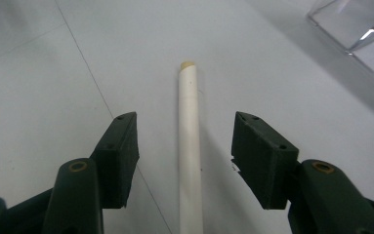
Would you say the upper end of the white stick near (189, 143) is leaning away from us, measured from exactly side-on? yes
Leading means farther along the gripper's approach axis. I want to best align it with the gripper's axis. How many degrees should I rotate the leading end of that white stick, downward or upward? turn it 51° down
